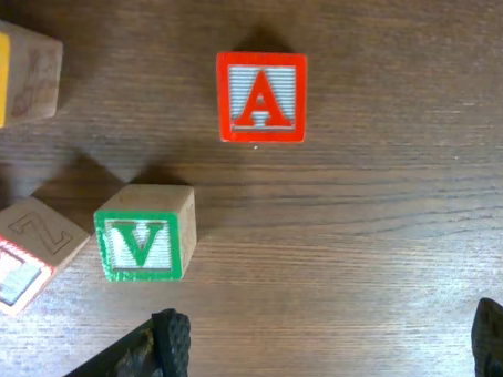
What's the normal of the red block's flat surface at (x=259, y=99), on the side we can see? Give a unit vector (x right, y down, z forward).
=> (-0.06, 0.32, -0.95)
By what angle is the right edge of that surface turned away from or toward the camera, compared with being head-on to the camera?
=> toward by 2°
